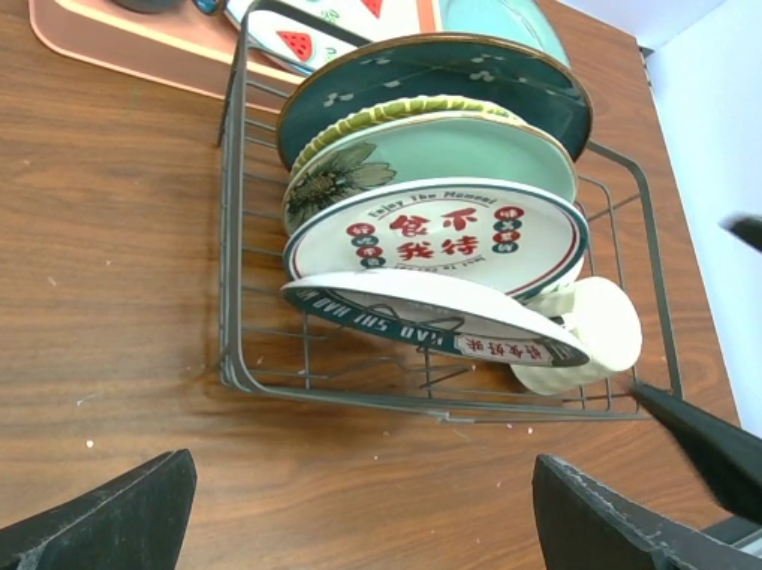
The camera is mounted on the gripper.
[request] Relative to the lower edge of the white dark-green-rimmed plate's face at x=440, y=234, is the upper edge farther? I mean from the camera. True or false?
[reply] False
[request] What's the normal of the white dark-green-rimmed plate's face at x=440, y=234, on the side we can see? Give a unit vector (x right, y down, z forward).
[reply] x=0.06, y=0.92, z=-0.39
